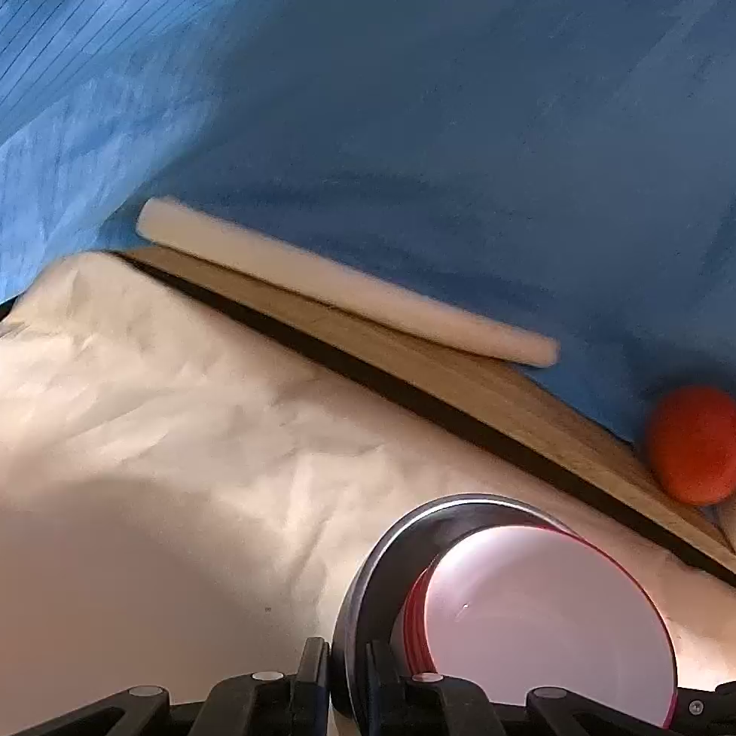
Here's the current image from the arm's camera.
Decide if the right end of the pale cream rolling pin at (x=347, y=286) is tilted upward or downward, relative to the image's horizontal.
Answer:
down
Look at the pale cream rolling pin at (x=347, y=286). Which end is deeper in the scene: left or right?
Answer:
right
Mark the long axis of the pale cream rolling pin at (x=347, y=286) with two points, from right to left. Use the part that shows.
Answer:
(x=550, y=373) and (x=137, y=222)
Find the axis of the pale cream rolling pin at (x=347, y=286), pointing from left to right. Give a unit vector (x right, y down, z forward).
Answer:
(0.91, 0.32, 0.25)
